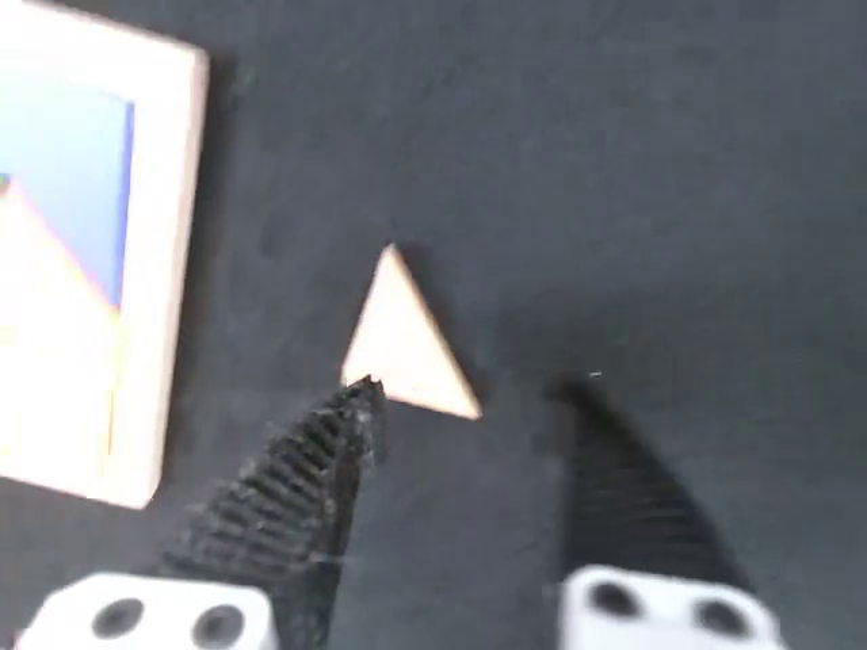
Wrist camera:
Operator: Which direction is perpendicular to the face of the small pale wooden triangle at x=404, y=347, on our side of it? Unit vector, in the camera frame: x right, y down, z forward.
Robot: x=-0.01, y=0.45, z=-0.89
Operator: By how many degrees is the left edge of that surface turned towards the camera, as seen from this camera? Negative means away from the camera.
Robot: -3
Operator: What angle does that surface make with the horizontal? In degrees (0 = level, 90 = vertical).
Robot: 1°
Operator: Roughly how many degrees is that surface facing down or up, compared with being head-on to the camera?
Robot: 29° down
